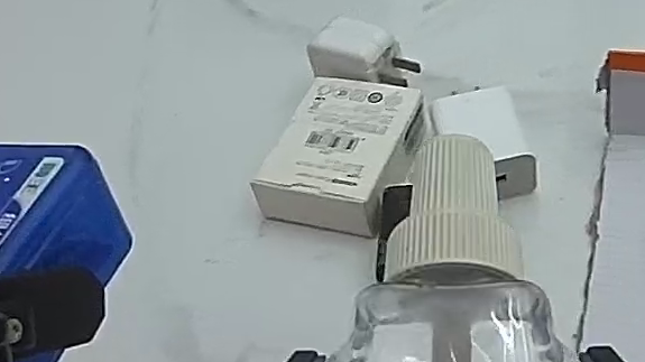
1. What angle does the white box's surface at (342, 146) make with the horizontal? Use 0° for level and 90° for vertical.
2°.
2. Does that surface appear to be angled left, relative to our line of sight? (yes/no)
Yes.
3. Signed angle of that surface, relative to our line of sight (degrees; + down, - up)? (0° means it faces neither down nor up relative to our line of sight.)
-46
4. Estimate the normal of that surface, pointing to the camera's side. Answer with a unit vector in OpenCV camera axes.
[-0.20, -0.68, -0.70]
